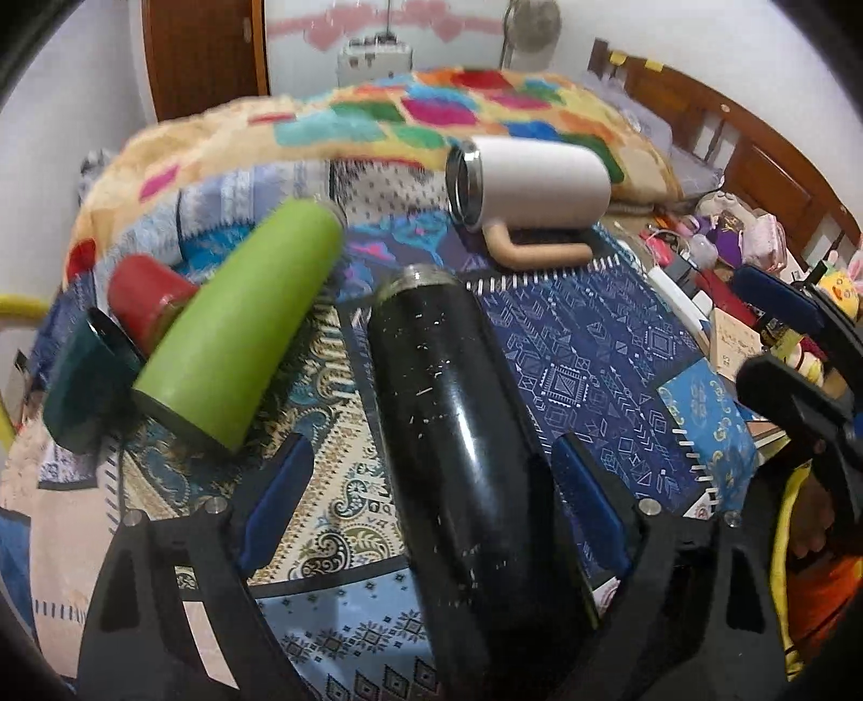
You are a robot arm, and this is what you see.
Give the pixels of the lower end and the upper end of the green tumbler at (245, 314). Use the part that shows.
(176, 437) and (333, 201)
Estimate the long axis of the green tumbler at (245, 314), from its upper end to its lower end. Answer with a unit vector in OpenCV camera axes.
[-0.19, 0.78, -0.60]
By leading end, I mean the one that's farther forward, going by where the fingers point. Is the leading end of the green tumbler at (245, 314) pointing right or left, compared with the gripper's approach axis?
right
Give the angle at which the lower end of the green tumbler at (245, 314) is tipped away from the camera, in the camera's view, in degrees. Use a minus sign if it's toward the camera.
-34
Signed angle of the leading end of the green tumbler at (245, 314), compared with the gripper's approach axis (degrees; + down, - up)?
-37
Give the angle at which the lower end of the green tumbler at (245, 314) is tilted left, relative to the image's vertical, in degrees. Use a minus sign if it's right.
34
